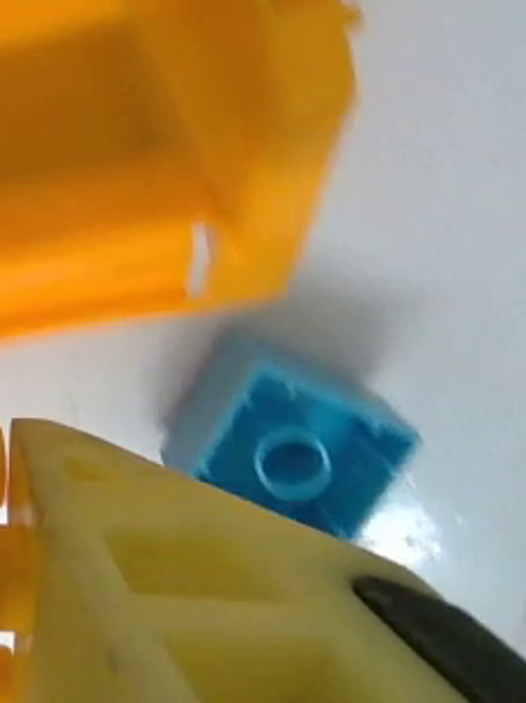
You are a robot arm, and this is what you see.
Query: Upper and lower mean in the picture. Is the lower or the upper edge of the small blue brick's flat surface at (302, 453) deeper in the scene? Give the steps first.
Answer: Normal (right, down, forward): (0.21, 0.29, -0.94)
Result: lower
